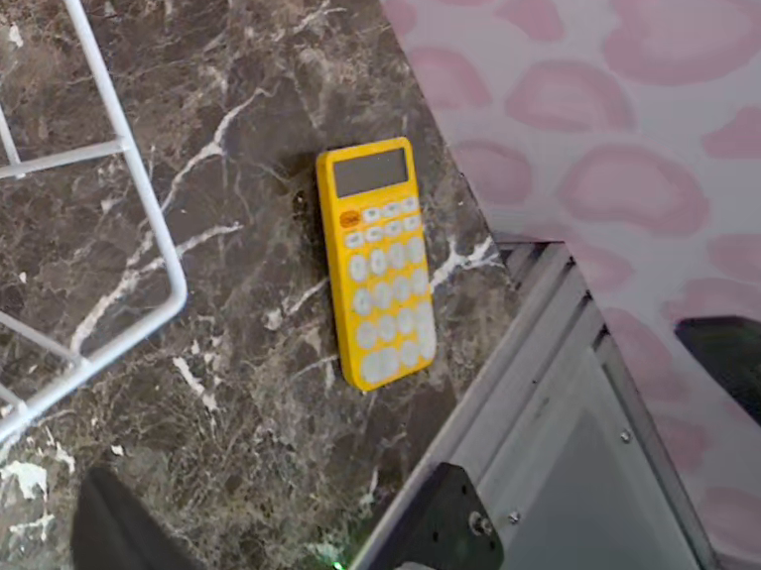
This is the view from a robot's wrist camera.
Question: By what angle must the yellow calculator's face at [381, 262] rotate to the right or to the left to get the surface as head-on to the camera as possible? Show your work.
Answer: Normal (right, down, forward): (0.85, 0.07, -0.52)
Result: turn it 59 degrees left

